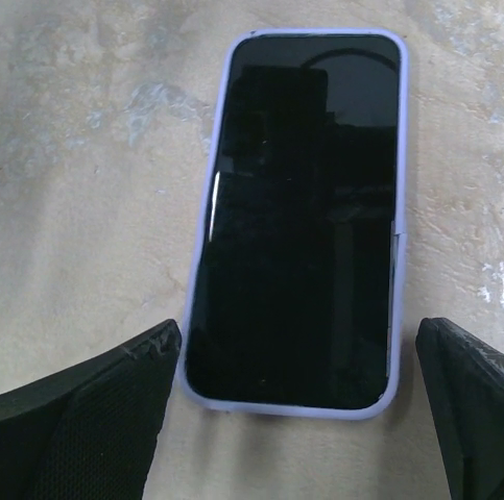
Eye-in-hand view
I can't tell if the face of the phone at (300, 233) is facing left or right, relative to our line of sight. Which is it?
left

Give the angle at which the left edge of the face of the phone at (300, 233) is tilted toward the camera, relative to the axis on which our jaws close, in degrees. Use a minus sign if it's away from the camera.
-7

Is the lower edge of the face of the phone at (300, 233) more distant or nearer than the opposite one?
nearer

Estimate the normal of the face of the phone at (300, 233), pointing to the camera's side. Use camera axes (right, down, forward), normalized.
[-0.29, -0.28, -0.92]

